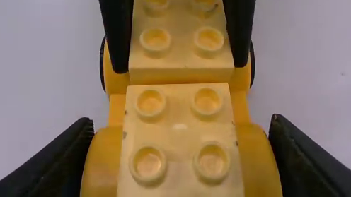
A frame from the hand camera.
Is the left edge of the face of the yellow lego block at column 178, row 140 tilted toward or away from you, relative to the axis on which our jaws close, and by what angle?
toward me by 1 deg
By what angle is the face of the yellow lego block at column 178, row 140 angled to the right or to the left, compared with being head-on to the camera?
to the right by 1 deg
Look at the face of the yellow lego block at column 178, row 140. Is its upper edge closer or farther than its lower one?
farther
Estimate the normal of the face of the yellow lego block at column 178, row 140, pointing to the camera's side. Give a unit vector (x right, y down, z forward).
[0.00, -0.38, -0.93]
